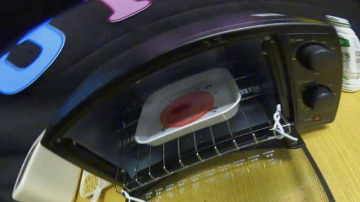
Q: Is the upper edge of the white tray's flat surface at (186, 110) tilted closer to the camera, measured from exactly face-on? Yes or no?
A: No.
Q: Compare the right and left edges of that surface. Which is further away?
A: Left.
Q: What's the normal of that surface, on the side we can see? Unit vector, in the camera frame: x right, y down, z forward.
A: [-0.48, -0.73, -0.48]
